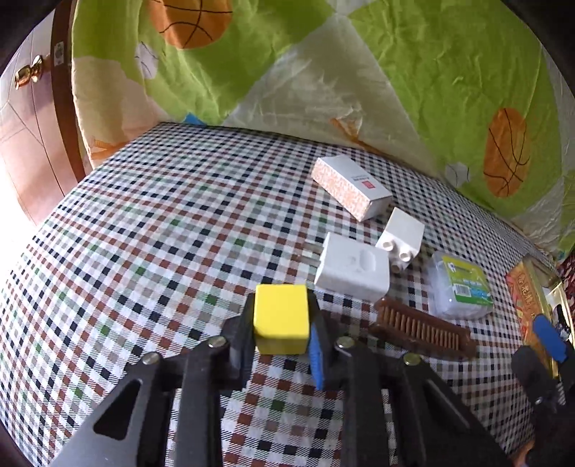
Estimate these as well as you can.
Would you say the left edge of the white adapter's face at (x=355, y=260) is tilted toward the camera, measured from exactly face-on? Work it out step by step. Normal (right, down, forward): [0.15, -0.65, -0.75]
Result: Yes
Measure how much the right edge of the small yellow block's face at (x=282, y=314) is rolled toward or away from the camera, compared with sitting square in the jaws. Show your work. Normal (right, down, forward): [0.01, -0.68, -0.73]
Line between the fingertips: [1.00, 0.01, 0.04]
Result: 1° toward the camera
